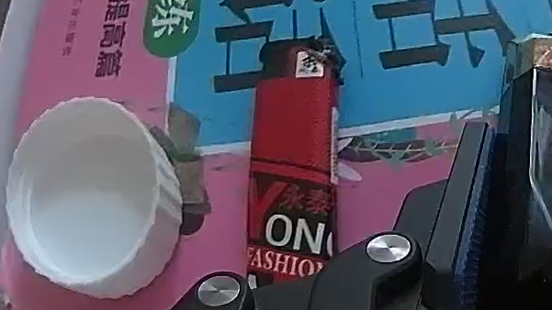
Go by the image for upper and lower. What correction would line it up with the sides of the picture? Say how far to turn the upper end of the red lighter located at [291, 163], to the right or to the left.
Turn it left by 1 deg.
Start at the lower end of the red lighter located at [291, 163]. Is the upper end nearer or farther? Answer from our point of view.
Farther.
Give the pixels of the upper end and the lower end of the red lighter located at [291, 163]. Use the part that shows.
[298, 36] and [294, 290]
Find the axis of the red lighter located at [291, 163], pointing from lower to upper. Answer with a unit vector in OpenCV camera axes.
(0.06, -0.93, 0.36)
